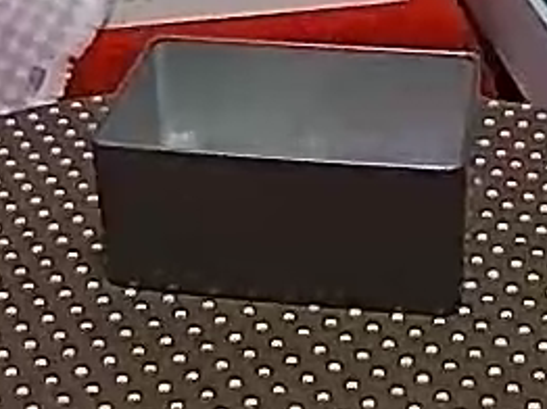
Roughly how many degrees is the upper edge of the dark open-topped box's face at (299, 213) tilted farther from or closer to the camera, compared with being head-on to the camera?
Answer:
Closer by 34 degrees.
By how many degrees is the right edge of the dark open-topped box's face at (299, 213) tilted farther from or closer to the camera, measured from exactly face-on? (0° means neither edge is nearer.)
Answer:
Closer by 12 degrees.
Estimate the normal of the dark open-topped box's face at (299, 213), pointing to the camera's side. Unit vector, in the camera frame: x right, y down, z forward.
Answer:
[-0.19, 0.55, -0.81]
